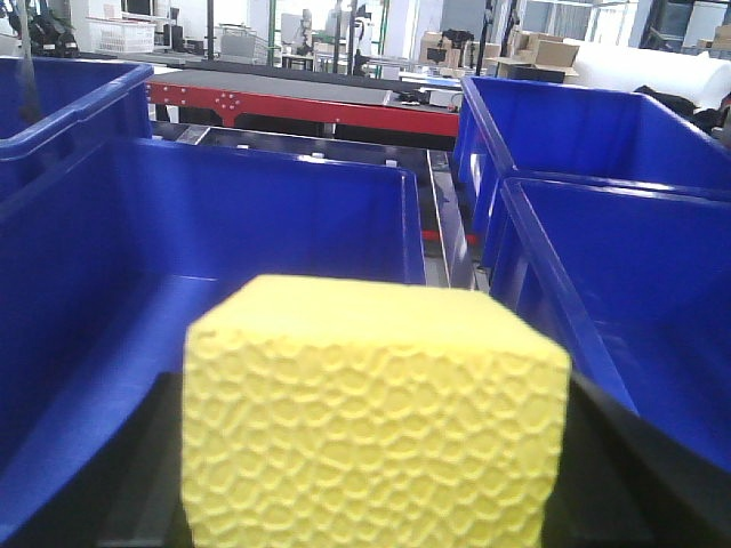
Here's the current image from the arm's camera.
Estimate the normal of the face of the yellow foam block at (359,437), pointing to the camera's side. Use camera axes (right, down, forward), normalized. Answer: x=0.08, y=0.27, z=-0.96
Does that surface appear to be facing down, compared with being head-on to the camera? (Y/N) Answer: Y
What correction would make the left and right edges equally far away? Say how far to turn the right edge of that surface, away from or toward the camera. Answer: Turn it 5° toward the camera.
